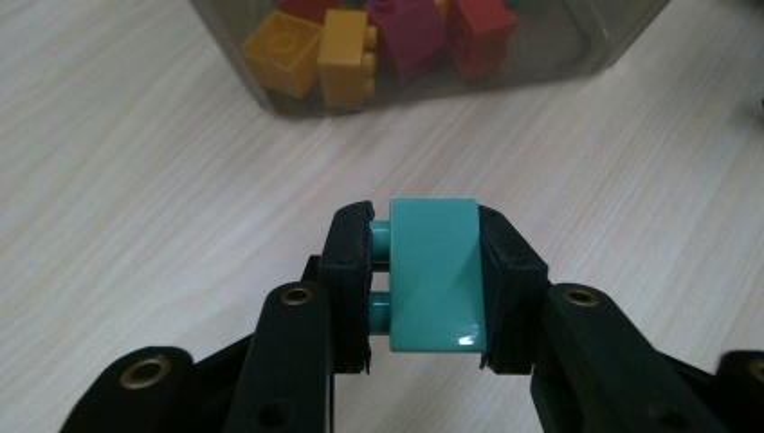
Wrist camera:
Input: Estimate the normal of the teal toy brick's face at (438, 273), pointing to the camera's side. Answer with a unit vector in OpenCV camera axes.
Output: (-0.06, -0.43, -0.90)
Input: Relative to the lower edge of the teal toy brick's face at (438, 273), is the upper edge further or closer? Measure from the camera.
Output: Further
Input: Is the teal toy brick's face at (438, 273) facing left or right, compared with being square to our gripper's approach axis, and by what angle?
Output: Left by 5°
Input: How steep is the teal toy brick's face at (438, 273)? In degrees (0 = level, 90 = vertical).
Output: 3°
